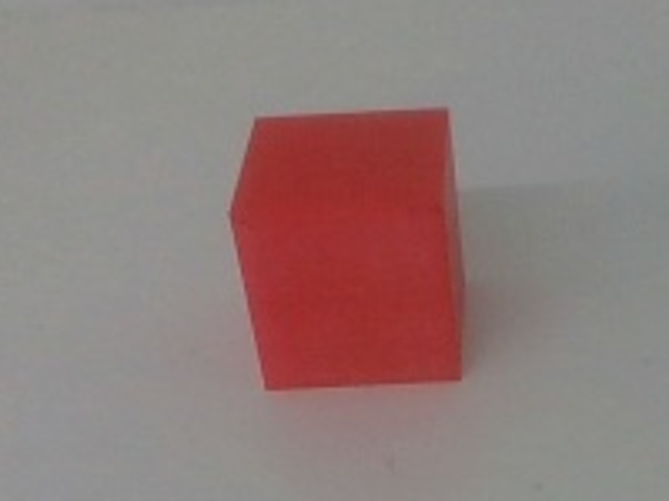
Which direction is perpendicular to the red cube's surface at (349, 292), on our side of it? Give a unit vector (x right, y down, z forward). [-0.10, 0.53, -0.84]
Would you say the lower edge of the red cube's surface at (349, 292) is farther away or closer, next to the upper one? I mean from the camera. Farther away.
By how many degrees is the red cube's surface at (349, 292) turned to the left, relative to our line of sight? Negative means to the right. 6
